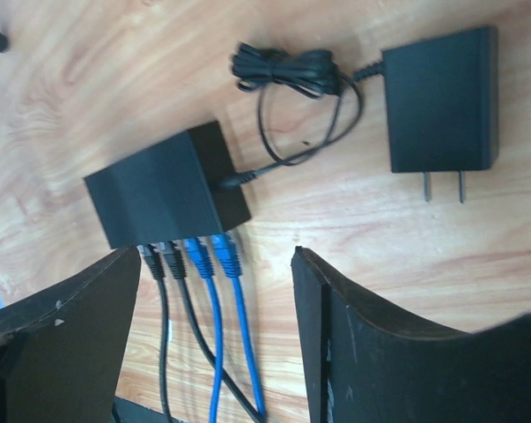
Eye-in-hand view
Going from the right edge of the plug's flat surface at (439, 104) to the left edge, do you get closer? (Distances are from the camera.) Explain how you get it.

Normal (right, down, forward): [-0.56, 0.34, -0.75]
Result: nope

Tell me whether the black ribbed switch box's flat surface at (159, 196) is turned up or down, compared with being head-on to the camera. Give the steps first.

Normal (right, down, forward): [-0.56, 0.33, -0.76]
Result: down

